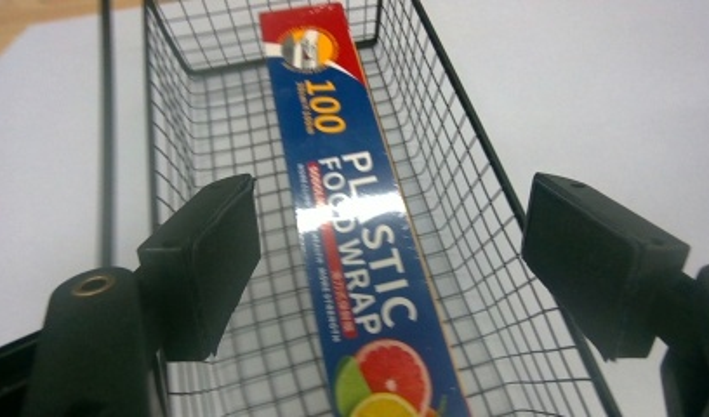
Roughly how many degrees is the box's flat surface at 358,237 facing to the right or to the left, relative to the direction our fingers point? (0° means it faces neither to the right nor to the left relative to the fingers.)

1 degree right

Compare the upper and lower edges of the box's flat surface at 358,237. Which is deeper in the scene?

Upper

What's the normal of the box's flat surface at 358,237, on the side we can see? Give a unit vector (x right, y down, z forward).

[-0.01, -0.41, -0.91]

